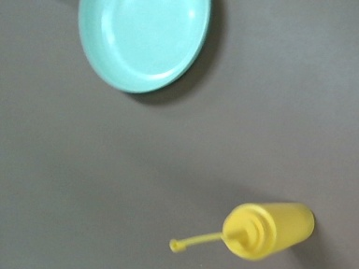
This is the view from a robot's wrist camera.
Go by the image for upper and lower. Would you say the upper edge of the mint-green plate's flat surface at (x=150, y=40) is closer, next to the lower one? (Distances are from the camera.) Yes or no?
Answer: No
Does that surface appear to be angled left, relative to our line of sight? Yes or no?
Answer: Yes
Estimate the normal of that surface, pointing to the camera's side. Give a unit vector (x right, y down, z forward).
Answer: x=-0.59, y=-0.17, z=-0.79
